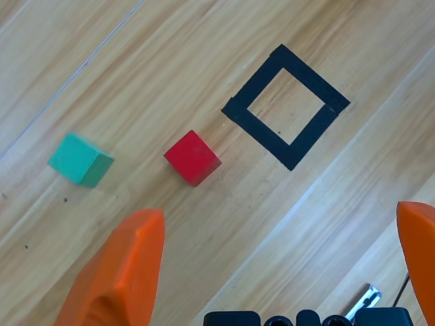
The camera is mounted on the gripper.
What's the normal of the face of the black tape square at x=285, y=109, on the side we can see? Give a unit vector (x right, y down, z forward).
[-0.12, -0.15, -0.98]
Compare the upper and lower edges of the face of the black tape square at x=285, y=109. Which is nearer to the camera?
the lower edge
